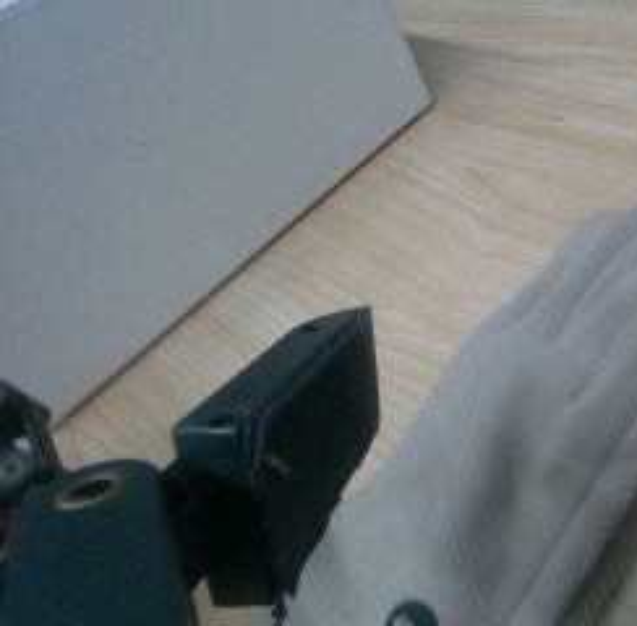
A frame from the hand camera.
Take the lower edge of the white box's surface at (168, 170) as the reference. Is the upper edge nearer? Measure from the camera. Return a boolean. true
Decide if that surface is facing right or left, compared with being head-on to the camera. right
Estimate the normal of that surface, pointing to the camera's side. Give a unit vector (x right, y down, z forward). [0.52, 0.36, -0.78]
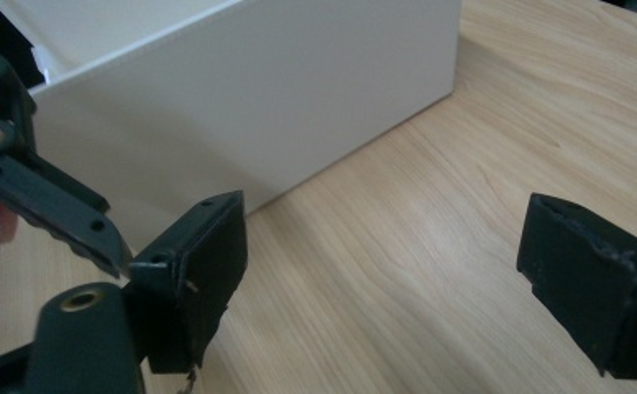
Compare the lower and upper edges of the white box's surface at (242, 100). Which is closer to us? upper
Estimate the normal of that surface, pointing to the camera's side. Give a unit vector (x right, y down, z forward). [0.50, 0.63, -0.60]
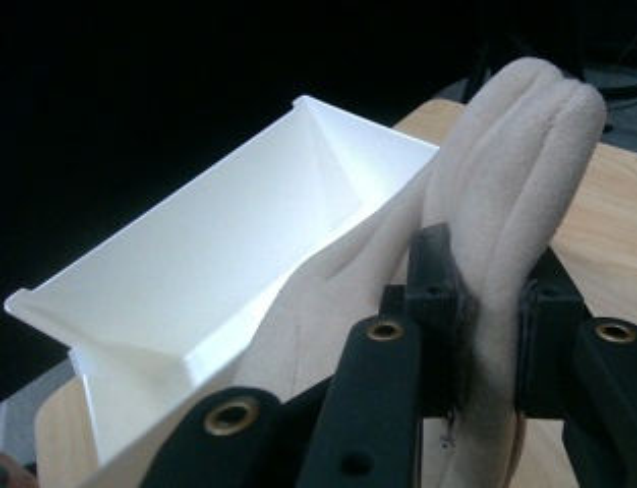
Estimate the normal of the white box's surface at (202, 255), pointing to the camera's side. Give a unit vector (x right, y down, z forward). [0.44, 0.36, -0.82]
